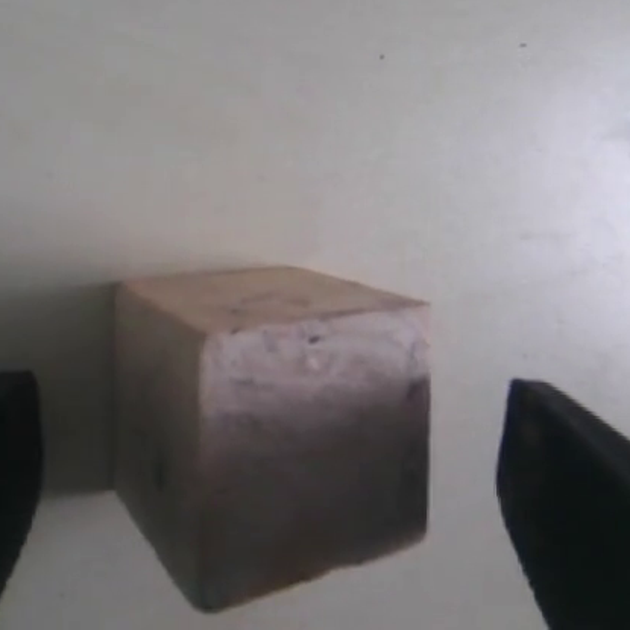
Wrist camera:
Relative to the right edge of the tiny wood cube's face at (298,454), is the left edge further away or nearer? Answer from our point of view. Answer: nearer
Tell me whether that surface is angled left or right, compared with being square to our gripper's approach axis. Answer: right
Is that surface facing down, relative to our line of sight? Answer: yes
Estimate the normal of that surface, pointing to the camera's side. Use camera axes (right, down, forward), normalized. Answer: x=0.52, y=0.15, z=-0.84
